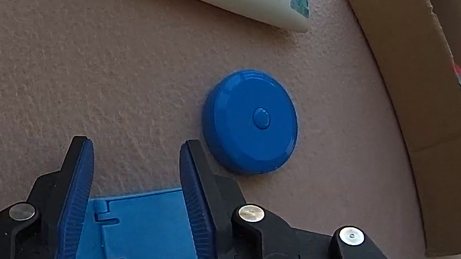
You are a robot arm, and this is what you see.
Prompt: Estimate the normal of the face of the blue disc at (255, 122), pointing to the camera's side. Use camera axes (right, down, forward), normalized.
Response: x=0.53, y=-0.20, z=-0.82

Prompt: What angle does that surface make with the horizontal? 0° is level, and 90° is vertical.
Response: 1°

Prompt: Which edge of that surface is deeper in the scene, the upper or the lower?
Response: the upper edge

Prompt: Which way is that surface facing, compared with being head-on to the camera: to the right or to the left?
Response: to the right

